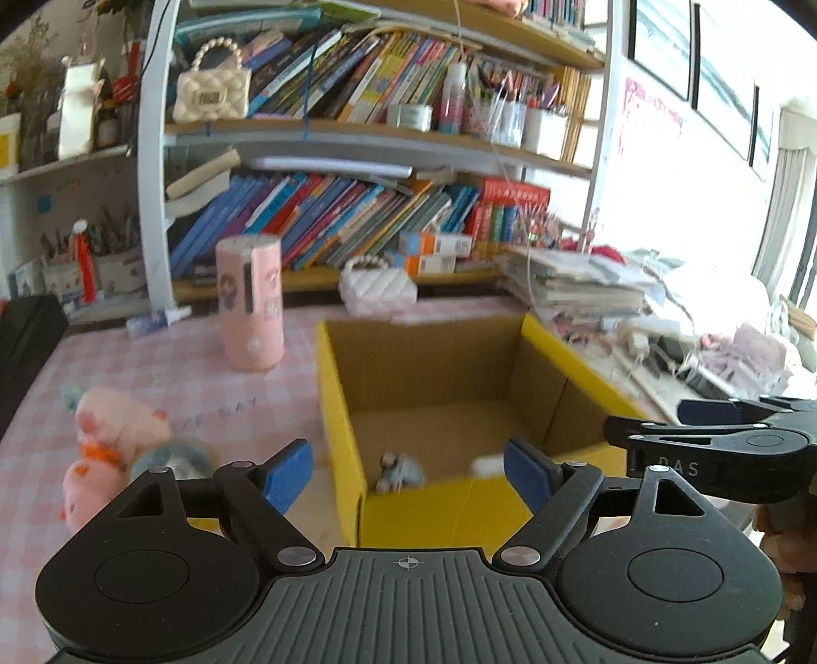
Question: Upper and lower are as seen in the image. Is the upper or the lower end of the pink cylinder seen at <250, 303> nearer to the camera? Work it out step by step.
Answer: Ends: upper <246, 235>; lower <257, 371>
Axis, lower to upper (right, down, forward): x=0.10, y=-0.89, z=-0.44
Result: the upper end

